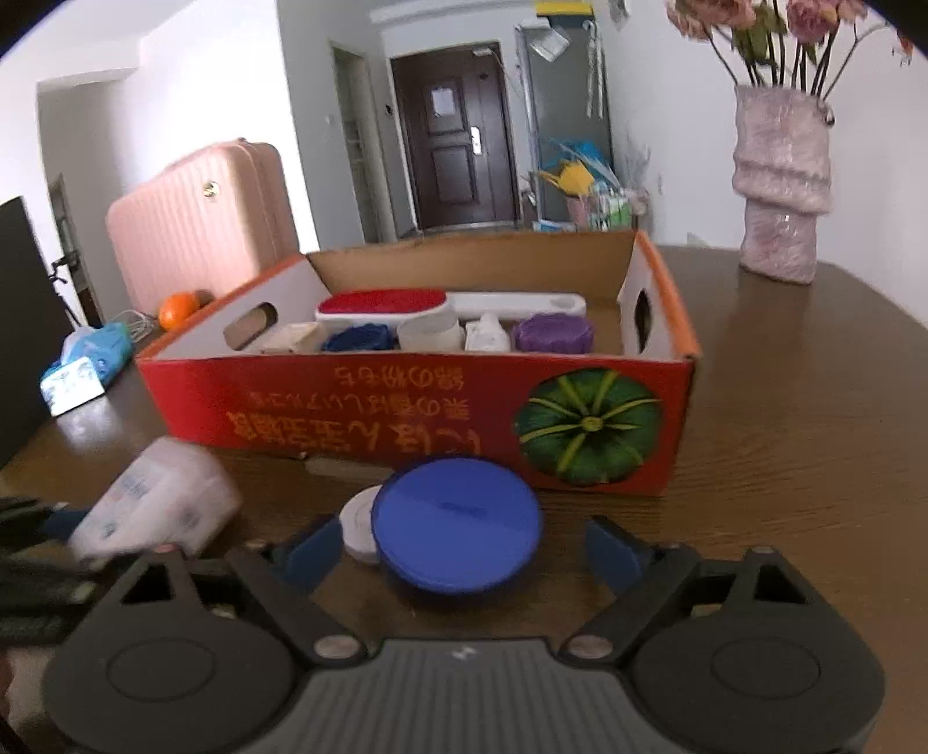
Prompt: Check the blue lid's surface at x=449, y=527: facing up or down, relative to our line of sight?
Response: Up.

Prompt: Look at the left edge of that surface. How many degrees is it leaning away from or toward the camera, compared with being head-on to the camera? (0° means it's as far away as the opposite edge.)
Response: 5° away from the camera.

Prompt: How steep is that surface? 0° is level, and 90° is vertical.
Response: 8°.

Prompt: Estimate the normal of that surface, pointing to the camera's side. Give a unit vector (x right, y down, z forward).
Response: (-0.05, -0.80, -0.59)

